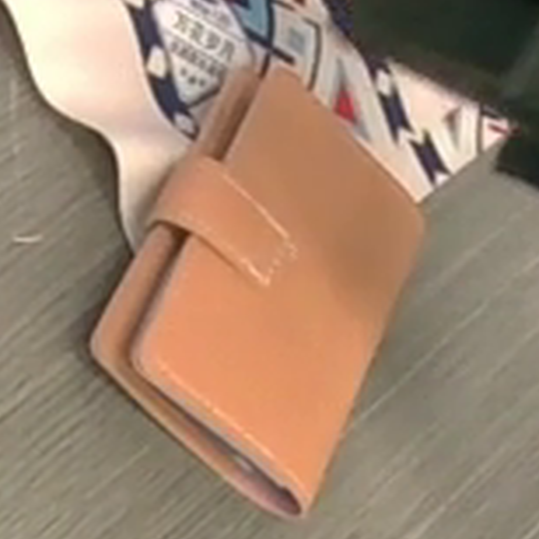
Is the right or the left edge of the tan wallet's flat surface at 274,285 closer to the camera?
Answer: Left.
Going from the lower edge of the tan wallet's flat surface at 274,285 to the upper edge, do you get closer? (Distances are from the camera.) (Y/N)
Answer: N
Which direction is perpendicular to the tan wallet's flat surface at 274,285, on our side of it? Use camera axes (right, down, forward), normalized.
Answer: [0.60, -0.32, -0.73]
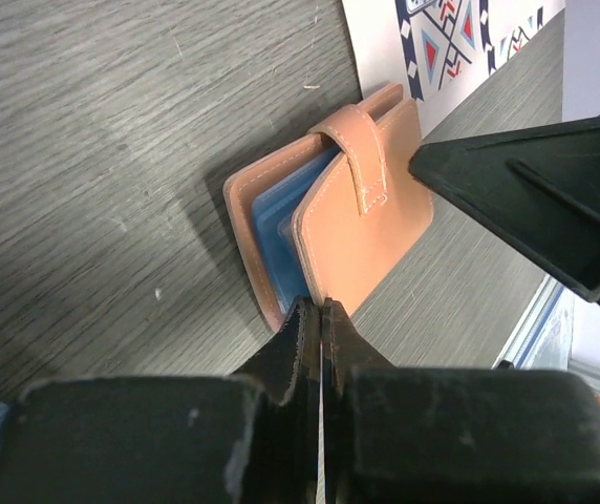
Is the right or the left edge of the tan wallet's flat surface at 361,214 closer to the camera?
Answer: Left.
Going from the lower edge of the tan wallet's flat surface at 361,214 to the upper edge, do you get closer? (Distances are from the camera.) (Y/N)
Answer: Y
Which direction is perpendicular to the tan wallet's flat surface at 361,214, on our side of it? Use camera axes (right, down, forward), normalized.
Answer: [0.78, 0.16, -0.60]
